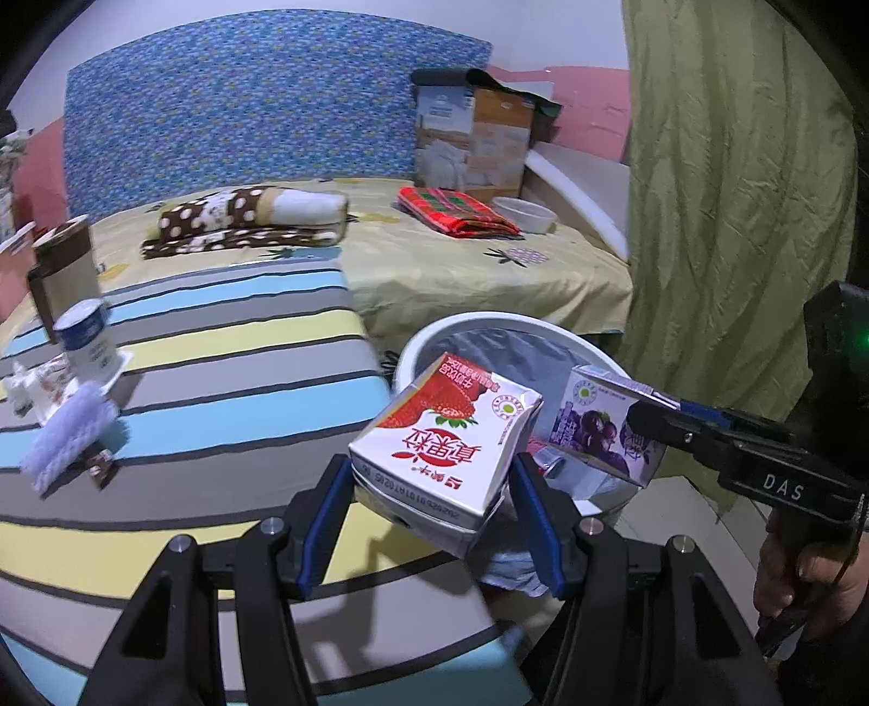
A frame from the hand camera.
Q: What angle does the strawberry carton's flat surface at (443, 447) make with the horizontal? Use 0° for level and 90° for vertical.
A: 3°
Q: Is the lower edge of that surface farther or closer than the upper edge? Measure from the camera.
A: closer
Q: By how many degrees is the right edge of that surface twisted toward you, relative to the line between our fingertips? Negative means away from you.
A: -8
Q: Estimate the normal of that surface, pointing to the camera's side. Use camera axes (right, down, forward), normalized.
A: x=0.15, y=-0.82, z=-0.54
